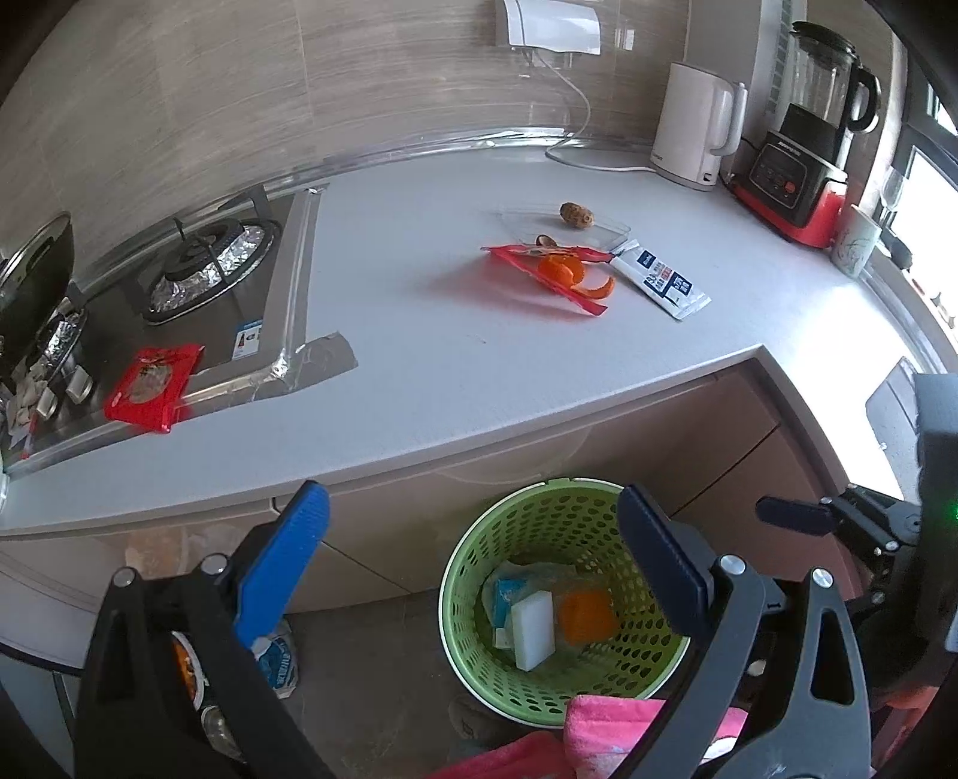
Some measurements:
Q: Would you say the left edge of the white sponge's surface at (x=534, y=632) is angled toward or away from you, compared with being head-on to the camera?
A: toward me
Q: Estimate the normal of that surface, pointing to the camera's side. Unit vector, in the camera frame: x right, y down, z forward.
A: (0.51, -0.24, -0.83)
